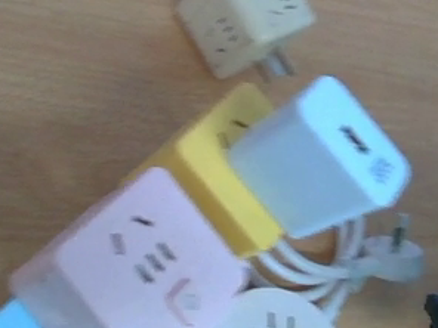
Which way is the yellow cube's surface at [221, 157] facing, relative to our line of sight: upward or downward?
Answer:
Up
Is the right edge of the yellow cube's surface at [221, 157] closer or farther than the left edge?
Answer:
Farther
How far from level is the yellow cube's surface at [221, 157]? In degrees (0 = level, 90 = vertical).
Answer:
1°
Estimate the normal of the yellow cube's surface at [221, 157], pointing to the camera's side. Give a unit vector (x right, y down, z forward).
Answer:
x=0.54, y=-0.34, z=-0.77
